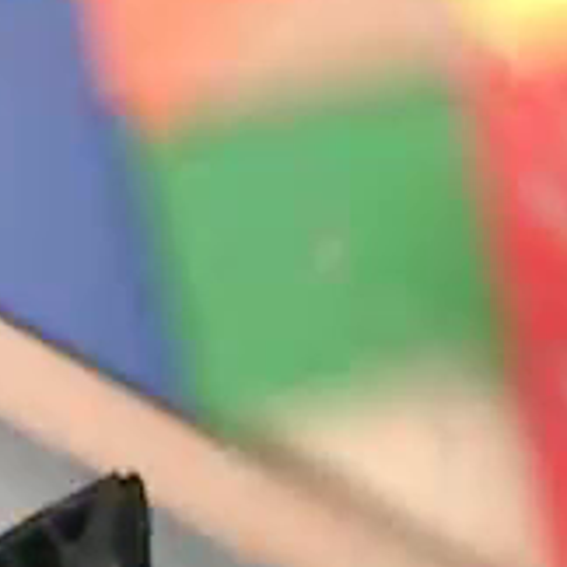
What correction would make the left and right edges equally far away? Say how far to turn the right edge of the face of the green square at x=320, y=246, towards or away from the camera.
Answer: Turn it towards the camera by 3 degrees
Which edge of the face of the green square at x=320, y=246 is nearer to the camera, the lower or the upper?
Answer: Upper
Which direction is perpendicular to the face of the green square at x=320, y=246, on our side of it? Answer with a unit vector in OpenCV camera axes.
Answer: [0.02, 0.22, -0.97]
